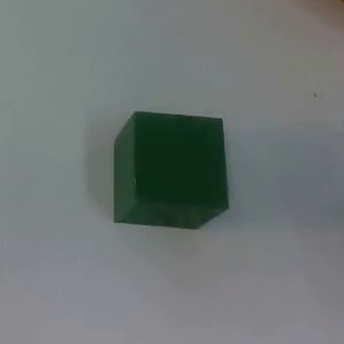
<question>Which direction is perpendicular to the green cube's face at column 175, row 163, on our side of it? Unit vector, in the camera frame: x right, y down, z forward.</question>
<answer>(0.28, -0.30, -0.91)</answer>
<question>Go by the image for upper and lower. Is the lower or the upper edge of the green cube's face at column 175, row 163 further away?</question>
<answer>Upper.</answer>
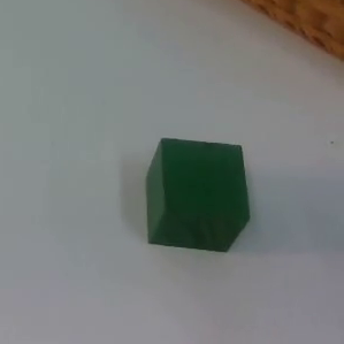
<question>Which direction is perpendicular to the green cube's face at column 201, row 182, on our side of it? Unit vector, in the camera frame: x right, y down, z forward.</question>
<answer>(0.20, -0.51, -0.84)</answer>
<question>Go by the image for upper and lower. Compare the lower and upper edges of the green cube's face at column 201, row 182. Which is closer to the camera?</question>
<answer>Lower.</answer>
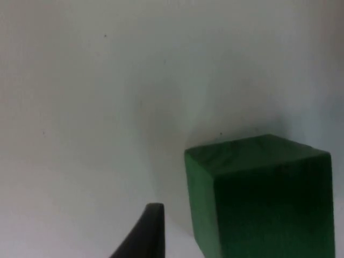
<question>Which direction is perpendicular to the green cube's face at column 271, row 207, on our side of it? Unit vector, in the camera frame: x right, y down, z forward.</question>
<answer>(0.16, 0.13, -0.98)</answer>
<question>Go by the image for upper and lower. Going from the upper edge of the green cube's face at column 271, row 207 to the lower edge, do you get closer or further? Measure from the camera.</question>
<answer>Further.</answer>
